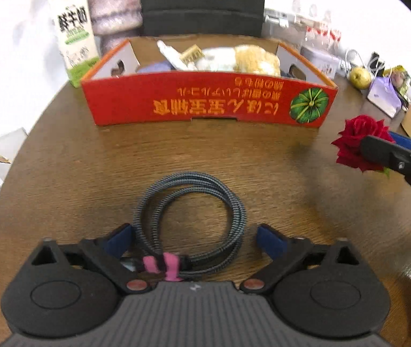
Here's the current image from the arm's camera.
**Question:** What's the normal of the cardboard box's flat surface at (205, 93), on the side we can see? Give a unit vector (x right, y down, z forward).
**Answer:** (0.05, 0.81, -0.59)

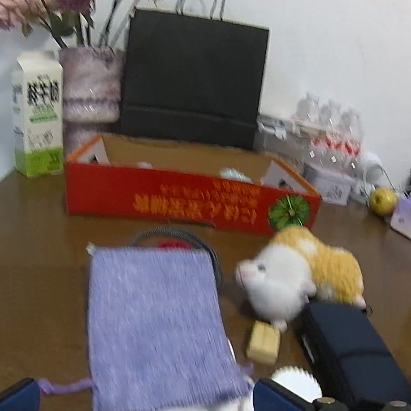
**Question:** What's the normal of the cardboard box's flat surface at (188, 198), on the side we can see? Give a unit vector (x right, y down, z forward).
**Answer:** (0.09, 0.39, -0.92)

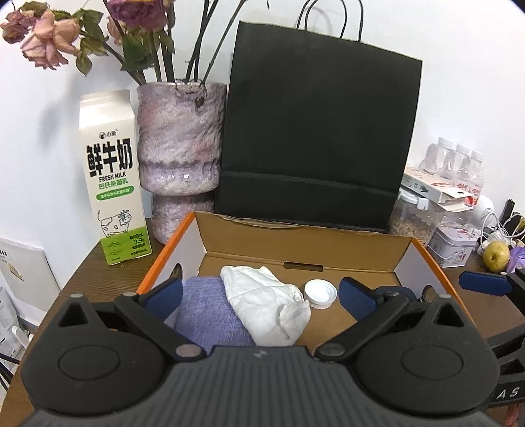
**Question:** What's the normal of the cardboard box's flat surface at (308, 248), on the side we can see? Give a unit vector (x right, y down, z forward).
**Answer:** (-0.07, 0.46, -0.89)

